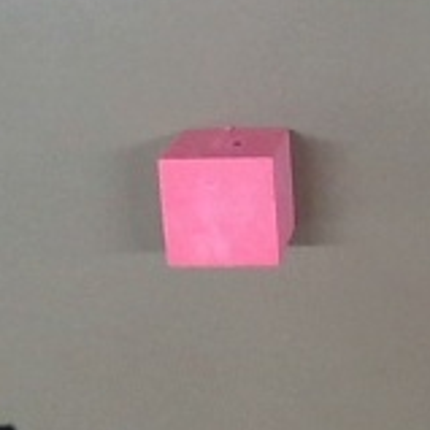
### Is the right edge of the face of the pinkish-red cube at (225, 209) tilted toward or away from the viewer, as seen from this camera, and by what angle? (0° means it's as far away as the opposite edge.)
toward the viewer by 13 degrees

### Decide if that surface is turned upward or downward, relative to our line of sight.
downward

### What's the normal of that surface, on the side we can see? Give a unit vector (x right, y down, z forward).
x=-0.22, y=0.33, z=-0.92

